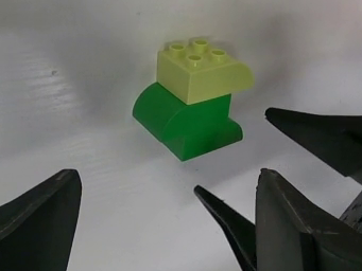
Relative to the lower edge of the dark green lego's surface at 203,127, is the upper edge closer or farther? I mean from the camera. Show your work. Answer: Normal (right, down, forward): x=0.55, y=0.50, z=-0.66
Result: Closer.
